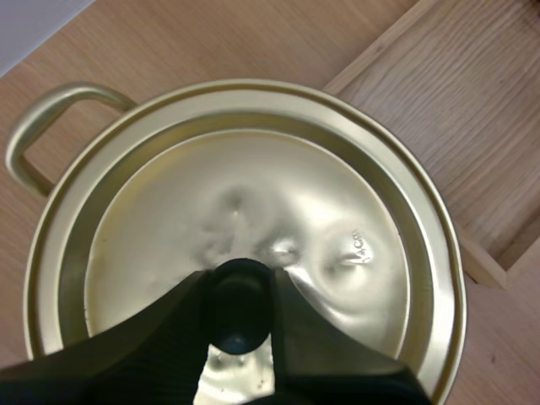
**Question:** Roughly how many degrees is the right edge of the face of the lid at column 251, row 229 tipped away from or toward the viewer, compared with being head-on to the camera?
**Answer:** toward by 6 degrees

